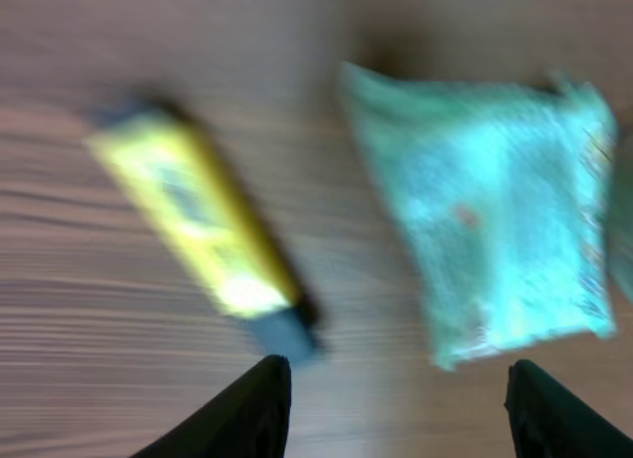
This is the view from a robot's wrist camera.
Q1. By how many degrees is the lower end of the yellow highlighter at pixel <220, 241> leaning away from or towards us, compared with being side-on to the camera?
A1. Away by 18 degrees

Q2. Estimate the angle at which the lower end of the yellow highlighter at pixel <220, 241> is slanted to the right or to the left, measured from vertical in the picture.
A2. Right by 37 degrees

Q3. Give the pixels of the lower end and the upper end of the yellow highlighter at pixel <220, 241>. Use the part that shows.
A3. <309, 356> and <119, 108>

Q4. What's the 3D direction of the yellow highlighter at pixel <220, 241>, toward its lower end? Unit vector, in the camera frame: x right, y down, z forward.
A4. x=0.48, y=0.79, z=0.37

